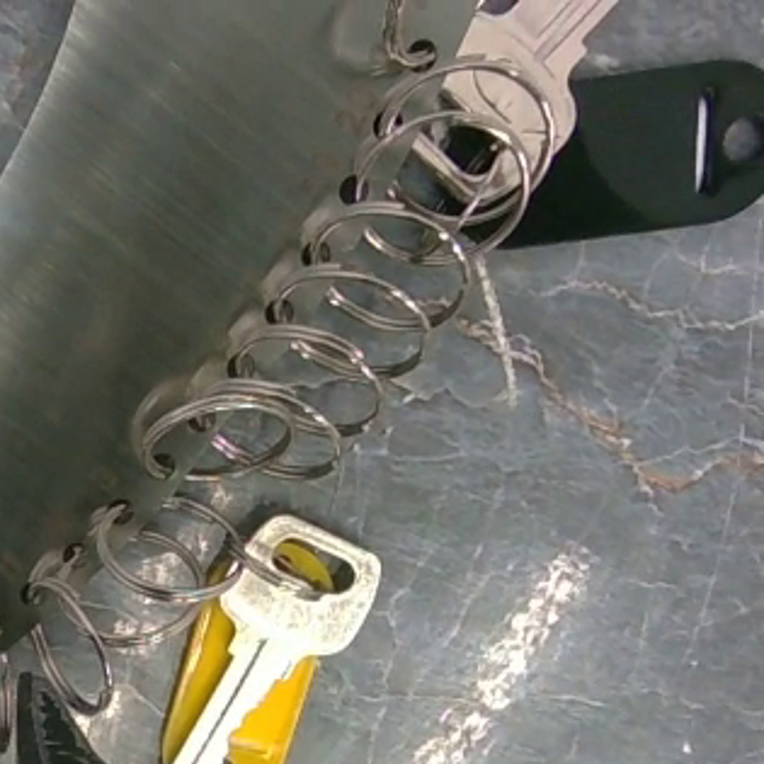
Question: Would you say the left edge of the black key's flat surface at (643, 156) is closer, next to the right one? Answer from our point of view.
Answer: yep

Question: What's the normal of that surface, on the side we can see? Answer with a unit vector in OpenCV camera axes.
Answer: [0.39, 0.11, -0.91]

